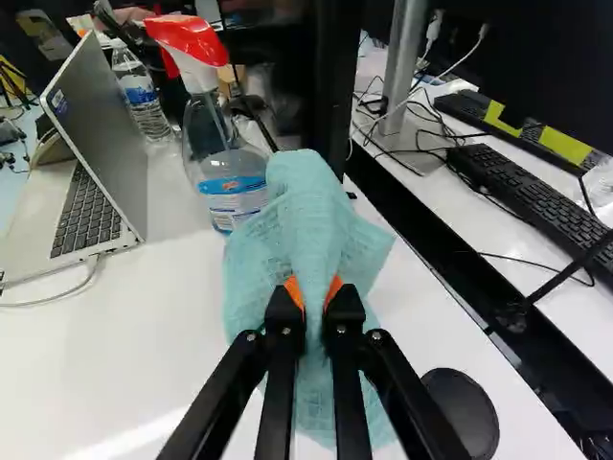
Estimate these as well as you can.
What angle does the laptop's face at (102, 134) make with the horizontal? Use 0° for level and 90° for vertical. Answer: 82 degrees
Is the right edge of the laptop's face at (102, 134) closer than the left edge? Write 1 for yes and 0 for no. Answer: 0
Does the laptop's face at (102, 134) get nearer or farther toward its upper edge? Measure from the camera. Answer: farther
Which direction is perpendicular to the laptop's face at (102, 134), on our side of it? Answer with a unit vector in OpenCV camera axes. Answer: [0.92, -0.22, 0.32]
